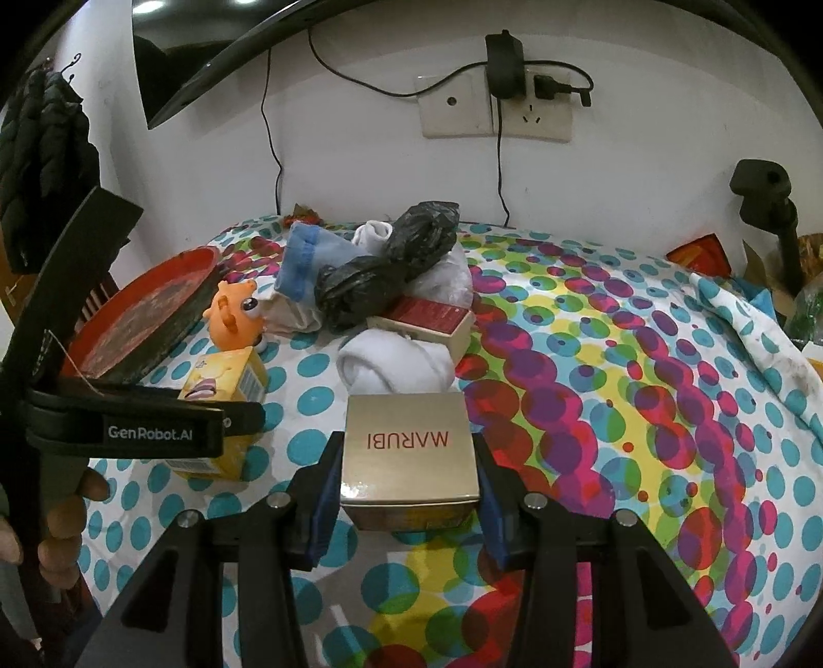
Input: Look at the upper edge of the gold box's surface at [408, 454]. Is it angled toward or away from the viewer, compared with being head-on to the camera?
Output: Away from the viewer.
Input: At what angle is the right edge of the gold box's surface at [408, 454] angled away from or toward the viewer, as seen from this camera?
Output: Toward the viewer by 1 degree.
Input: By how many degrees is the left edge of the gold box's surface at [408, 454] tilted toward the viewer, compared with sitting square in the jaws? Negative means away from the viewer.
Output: -1
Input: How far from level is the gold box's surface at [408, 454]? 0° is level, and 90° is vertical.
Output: 9 degrees.
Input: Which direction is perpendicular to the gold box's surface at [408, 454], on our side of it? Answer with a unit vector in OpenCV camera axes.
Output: x=-0.01, y=-0.72, z=-0.70
